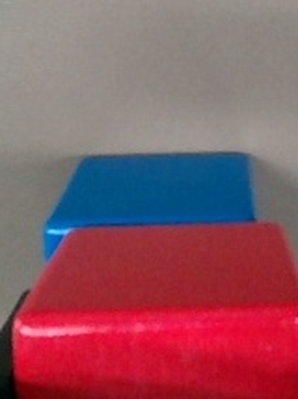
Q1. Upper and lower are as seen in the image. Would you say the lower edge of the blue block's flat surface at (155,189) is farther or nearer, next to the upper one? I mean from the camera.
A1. Nearer

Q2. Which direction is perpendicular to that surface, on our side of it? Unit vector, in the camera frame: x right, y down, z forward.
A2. (-0.05, -0.92, -0.39)

